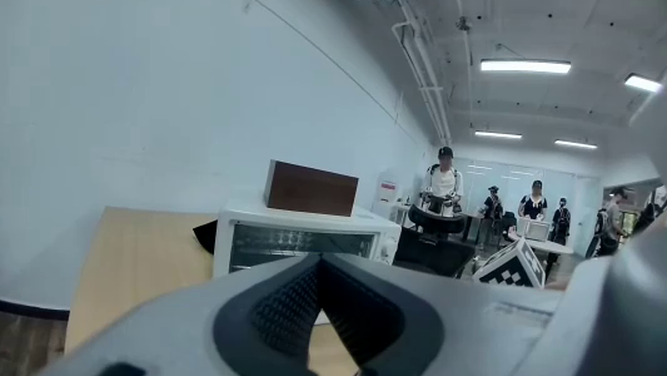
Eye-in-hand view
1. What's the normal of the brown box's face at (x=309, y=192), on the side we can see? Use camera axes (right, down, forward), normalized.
x=0.42, y=0.15, z=-0.89
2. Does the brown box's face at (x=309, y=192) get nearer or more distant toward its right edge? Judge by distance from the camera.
More distant
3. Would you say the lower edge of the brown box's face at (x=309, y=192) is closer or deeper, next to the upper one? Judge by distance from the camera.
Deeper
